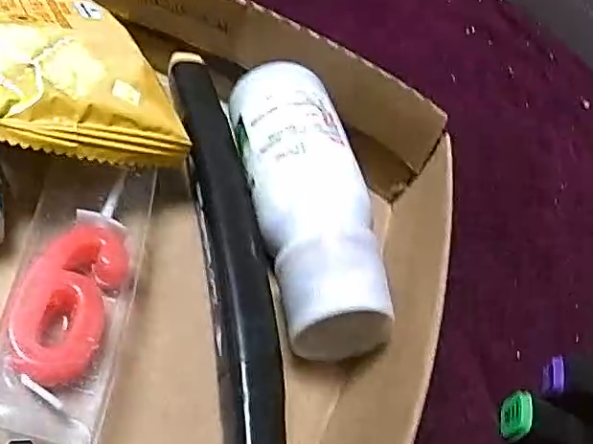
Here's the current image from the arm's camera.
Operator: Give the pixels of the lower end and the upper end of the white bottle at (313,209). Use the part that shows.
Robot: (345,358) and (262,64)
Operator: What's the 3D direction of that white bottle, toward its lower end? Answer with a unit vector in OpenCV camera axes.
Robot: x=0.22, y=0.85, z=-0.48
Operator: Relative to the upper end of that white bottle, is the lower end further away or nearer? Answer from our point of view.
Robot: nearer
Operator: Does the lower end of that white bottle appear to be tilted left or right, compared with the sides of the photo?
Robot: right
